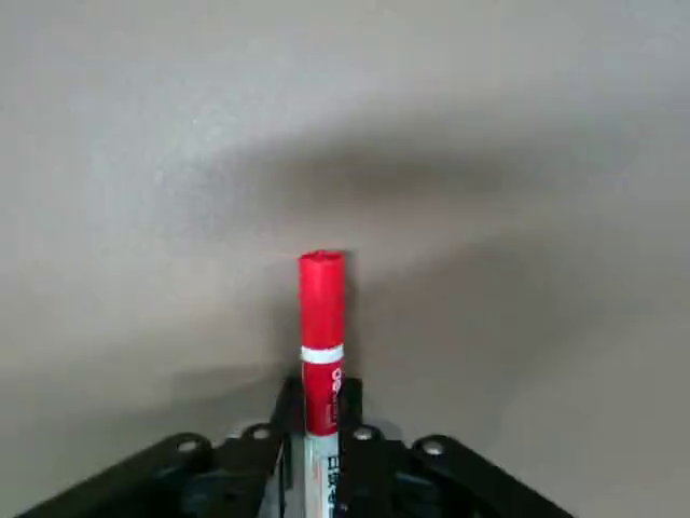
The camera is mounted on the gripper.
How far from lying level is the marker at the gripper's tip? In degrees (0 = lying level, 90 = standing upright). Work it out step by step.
Ends: lower (x=320, y=517); upper (x=323, y=250)
Axis, upper to lower (right, down, forward): (-0.02, 0.99, 0.16)
Up: (0.00, 0.20, -0.98)
Result: 2 deg
